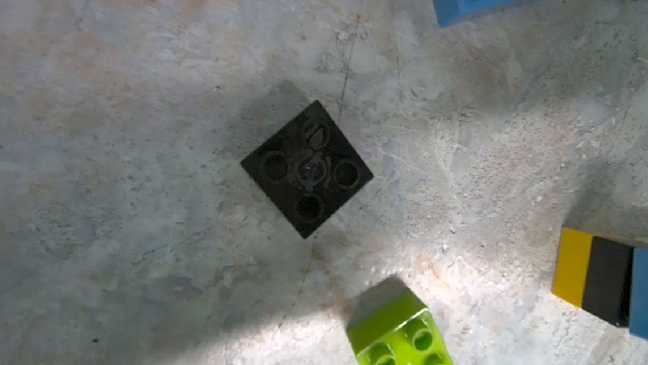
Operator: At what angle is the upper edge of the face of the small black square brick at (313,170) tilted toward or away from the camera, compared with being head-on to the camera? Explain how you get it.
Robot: Normal (right, down, forward): x=0.10, y=0.06, z=-0.99
Result: 2 degrees toward the camera
